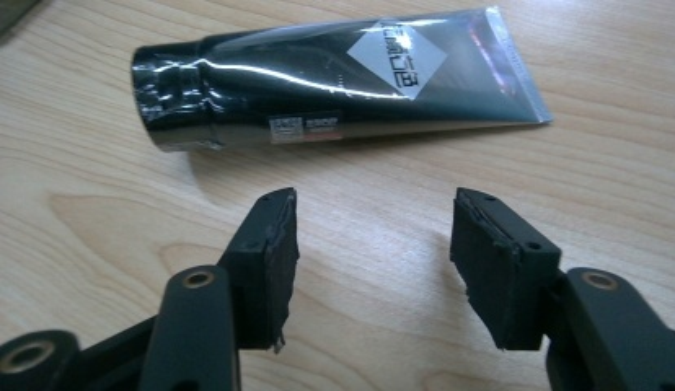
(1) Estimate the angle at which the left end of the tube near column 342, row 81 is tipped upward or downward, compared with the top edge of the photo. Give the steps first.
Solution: Ends: left column 137, row 106; right column 555, row 56
Result: Down by 7 degrees
